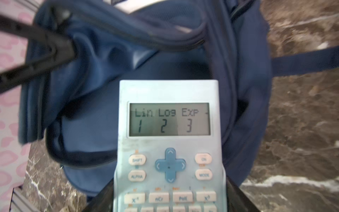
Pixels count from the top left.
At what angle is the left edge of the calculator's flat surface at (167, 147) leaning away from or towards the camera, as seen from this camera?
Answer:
away by 1°
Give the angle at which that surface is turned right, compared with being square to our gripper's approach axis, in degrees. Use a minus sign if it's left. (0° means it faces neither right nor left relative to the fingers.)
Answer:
-1
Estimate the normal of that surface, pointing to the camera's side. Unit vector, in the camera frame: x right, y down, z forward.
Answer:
[0.00, -0.14, -0.99]
